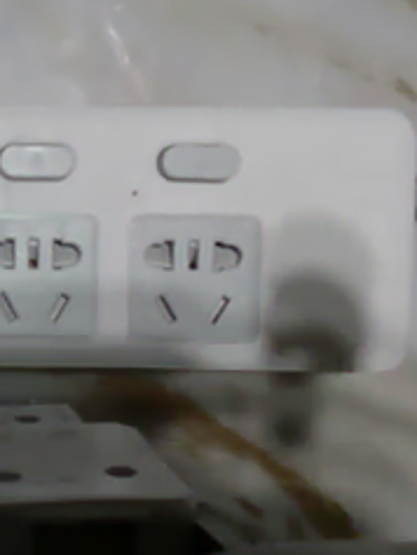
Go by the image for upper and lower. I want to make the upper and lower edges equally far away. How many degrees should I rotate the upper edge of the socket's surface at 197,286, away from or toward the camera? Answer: Turn it away from the camera by 5°.
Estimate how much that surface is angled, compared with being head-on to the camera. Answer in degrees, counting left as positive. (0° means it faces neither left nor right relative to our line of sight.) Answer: -16
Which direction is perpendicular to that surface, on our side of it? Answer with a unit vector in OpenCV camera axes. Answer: x=0.29, y=0.07, z=-0.96
